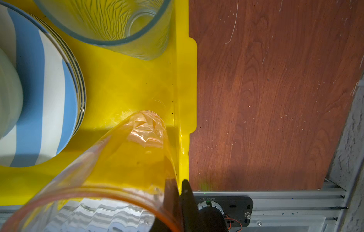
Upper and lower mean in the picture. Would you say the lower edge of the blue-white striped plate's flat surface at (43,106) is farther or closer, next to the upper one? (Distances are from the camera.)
farther
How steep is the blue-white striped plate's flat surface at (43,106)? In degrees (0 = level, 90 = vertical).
3°
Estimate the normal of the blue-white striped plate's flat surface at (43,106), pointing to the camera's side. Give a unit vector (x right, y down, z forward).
x=0.03, y=0.25, z=-0.97
